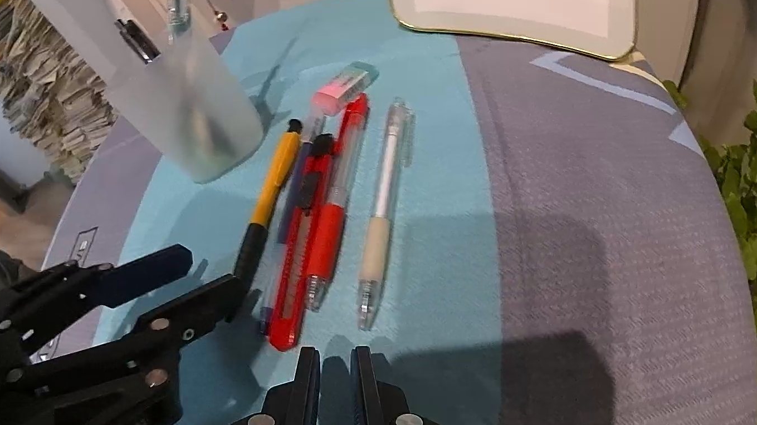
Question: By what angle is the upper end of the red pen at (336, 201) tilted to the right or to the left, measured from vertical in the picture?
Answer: Right by 13 degrees

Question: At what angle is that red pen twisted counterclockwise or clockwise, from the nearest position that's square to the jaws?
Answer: CW by 14 degrees

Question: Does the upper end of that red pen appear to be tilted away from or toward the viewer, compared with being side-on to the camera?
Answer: Away

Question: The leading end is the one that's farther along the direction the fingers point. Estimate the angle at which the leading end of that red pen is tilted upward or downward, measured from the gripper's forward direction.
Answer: Up by 51 degrees

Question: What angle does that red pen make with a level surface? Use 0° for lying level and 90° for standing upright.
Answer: 2 degrees

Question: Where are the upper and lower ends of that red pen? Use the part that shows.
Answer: (362, 93) and (311, 310)

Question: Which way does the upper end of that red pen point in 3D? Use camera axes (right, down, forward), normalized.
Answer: (0.13, -0.82, 0.56)

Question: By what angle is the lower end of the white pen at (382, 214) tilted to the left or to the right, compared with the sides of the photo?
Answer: Left by 9 degrees

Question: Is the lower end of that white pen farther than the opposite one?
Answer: No

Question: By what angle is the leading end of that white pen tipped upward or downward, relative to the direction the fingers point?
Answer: Up by 53 degrees

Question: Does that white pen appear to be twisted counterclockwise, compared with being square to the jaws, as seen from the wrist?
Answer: No

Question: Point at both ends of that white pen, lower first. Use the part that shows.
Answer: (362, 329) and (400, 99)

